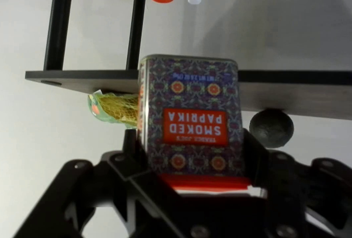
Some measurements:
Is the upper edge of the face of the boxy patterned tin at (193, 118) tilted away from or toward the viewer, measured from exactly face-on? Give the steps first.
Normal (right, down, forward): x=0.23, y=-0.30, z=-0.93
Result: Away from the viewer.
